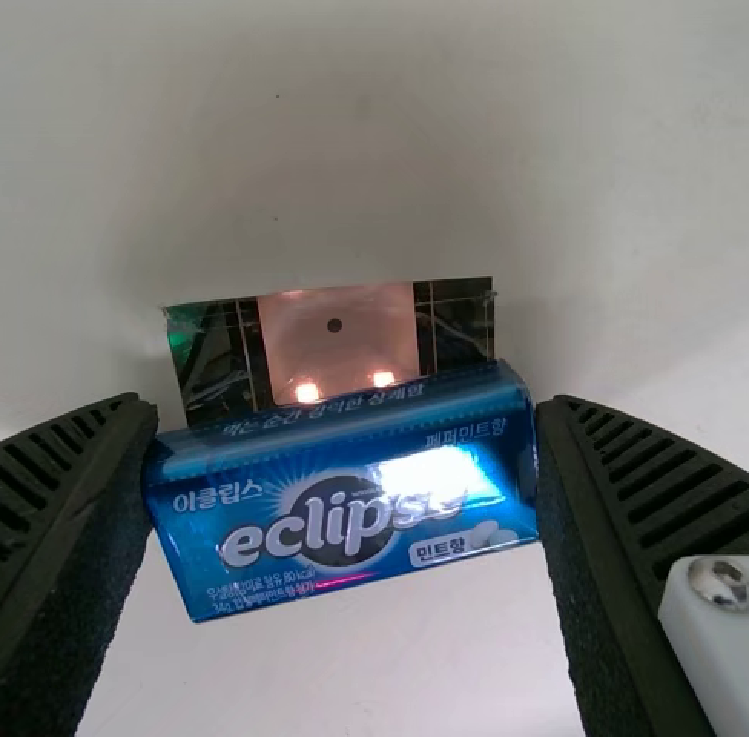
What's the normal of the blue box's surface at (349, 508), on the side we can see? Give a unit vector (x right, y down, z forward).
[0.11, 0.32, -0.94]
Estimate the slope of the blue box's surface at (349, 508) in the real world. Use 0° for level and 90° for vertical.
5°
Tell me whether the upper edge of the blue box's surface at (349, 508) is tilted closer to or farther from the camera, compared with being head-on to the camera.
Closer
